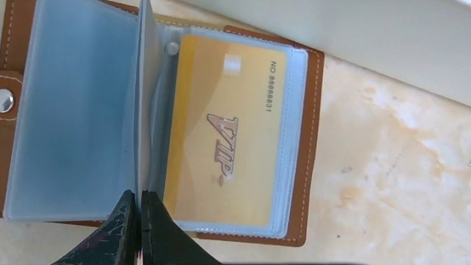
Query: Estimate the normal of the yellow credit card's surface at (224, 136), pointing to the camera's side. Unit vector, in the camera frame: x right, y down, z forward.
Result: [0.45, -0.01, -0.89]
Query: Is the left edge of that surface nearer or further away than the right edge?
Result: nearer
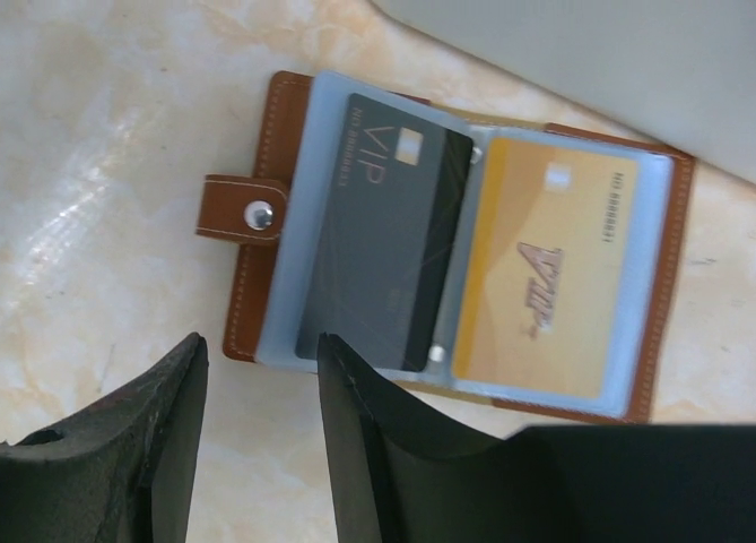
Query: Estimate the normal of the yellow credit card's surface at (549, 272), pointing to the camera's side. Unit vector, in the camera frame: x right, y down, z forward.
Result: [0.20, 0.01, -0.98]
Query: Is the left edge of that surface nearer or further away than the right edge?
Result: nearer
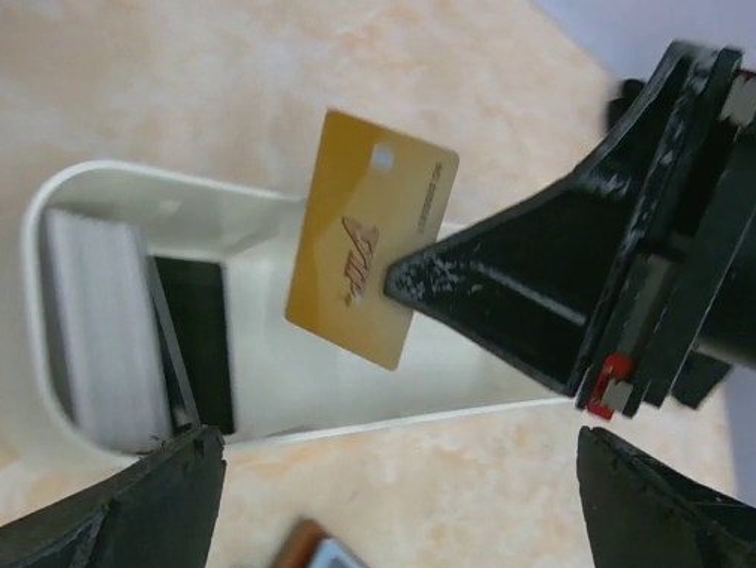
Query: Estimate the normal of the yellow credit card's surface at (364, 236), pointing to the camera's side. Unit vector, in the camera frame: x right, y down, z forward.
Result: [-0.42, 0.17, -0.89]
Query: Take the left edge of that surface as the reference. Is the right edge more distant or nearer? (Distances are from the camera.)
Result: nearer
